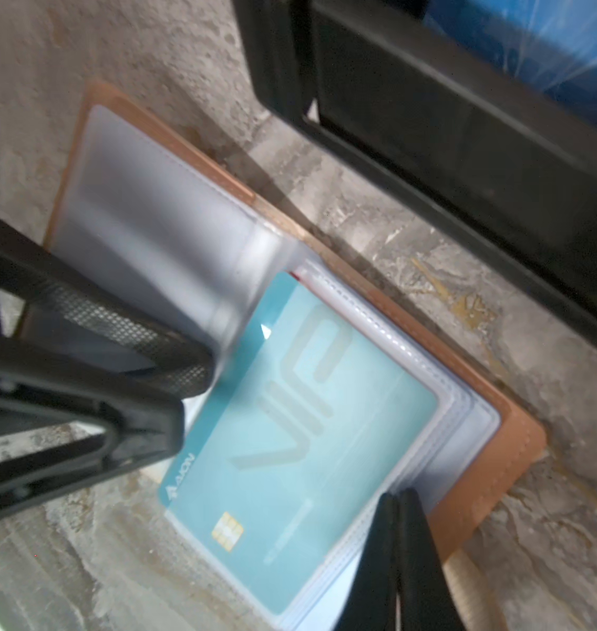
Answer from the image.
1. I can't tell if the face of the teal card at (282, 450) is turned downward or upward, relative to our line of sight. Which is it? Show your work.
Normal (right, down, forward): (-0.49, 0.10, -0.87)
Result: down
